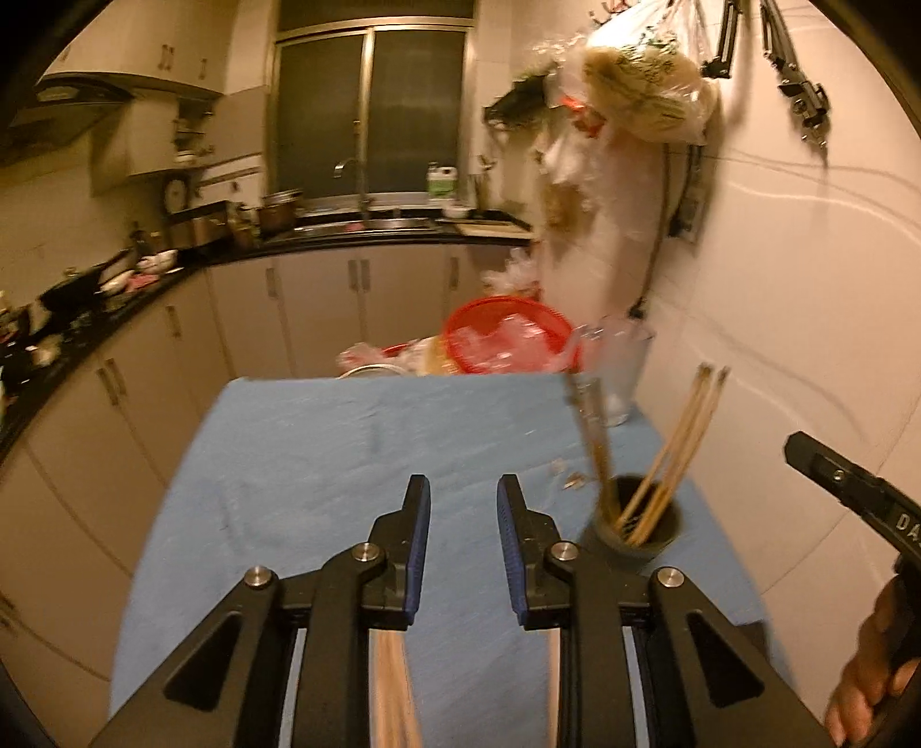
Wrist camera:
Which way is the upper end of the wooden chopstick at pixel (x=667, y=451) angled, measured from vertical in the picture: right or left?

Right.

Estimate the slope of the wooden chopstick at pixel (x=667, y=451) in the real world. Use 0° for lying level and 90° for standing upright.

56°.

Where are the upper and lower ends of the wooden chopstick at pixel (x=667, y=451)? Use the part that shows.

(x=712, y=366) and (x=614, y=530)

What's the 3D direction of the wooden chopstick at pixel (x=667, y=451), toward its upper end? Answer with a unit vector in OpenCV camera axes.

(0.48, -0.87, -0.13)

